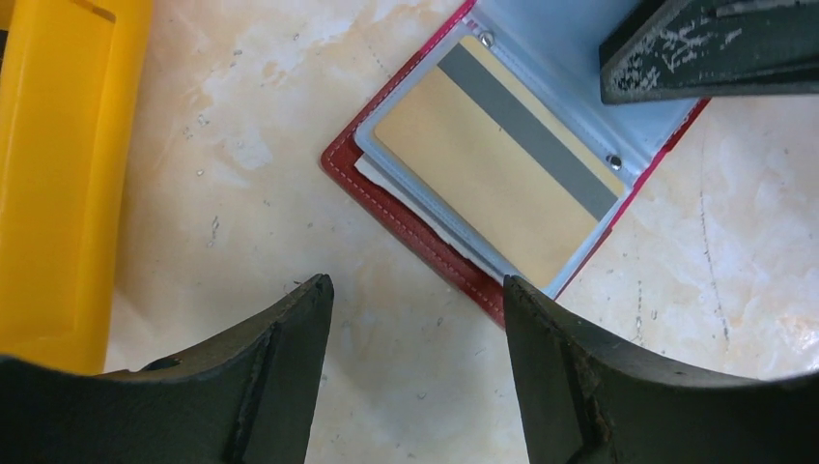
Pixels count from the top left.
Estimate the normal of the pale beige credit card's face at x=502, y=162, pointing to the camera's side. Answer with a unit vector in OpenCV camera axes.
(0.13, -0.08, -0.99)
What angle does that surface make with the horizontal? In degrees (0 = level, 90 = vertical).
2°
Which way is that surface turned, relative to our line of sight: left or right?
right
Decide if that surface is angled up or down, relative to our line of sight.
up
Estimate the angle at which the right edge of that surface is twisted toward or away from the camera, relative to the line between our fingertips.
8° away
